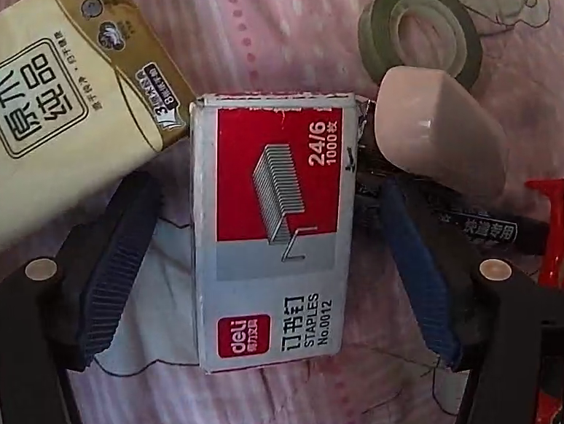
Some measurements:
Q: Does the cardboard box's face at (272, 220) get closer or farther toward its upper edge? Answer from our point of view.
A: closer
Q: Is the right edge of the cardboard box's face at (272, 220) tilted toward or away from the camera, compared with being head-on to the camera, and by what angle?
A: 16 degrees away
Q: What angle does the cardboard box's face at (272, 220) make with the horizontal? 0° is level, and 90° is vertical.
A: 19 degrees
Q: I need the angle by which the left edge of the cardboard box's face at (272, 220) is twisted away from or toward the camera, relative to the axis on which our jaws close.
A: 14 degrees toward
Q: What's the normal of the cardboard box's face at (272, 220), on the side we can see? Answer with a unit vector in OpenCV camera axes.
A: (0.28, 0.29, -0.92)
